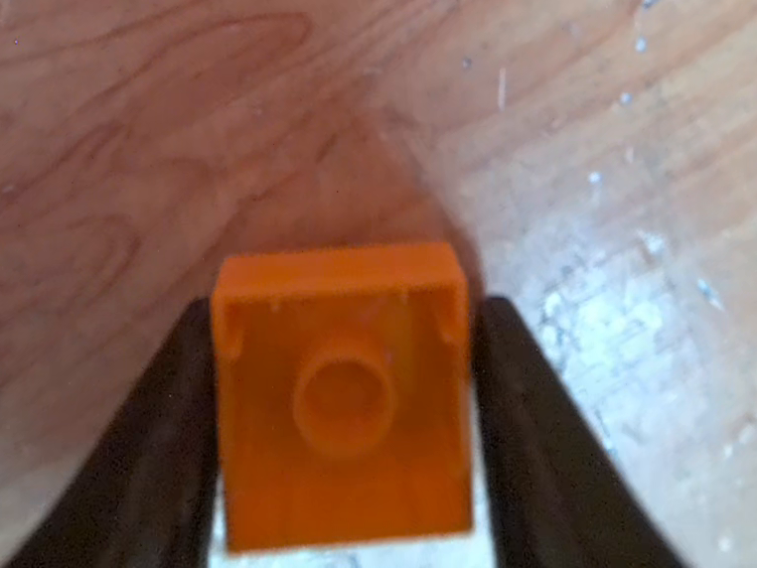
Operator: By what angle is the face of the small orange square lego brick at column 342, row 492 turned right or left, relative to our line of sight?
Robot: Right by 1 deg
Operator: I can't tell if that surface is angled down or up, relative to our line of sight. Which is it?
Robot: Down
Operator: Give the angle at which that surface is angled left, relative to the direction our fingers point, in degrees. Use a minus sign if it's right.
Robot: -1
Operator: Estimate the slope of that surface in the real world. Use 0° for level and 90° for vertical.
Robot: 3 deg
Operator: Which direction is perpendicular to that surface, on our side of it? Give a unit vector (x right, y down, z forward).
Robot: [0.06, 0.41, -0.91]
